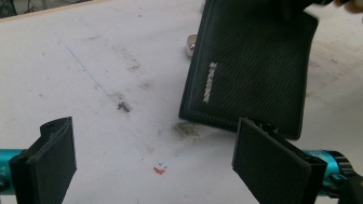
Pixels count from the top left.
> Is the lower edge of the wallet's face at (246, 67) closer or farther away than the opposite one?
closer
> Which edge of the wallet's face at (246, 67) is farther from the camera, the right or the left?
right
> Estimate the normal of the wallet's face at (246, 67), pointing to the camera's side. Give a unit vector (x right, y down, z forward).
[0.25, -0.28, -0.93]
